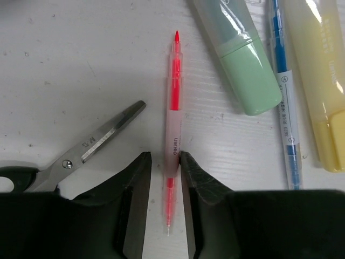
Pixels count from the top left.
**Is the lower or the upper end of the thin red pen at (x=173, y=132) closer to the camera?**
the upper end

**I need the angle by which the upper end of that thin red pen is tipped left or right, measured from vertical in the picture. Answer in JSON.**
{"direction": "right", "degrees": 3}

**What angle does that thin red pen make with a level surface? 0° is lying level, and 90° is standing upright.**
2°

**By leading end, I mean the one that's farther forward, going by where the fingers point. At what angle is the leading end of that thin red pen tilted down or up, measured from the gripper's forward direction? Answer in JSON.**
{"direction": "up", "degrees": 60}

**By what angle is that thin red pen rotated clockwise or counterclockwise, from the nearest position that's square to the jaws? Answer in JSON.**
{"direction": "clockwise", "degrees": 4}

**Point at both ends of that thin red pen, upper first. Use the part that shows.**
(x=177, y=31) and (x=168, y=234)

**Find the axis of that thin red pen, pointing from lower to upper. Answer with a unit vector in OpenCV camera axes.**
x=0.04, y=-0.94, z=-0.35

